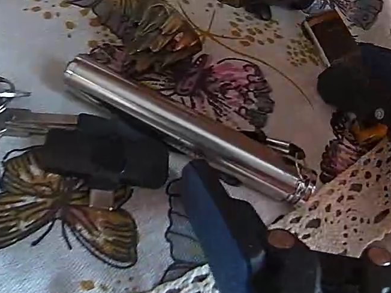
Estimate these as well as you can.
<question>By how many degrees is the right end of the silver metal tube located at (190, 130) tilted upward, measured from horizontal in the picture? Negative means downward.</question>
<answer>-28</answer>
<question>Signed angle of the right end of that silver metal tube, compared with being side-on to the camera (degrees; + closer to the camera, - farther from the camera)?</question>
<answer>-4</answer>
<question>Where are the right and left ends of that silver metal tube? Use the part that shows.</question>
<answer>(310, 195) and (67, 65)</answer>
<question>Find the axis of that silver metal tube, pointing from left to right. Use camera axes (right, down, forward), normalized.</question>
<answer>(0.88, 0.47, 0.09)</answer>
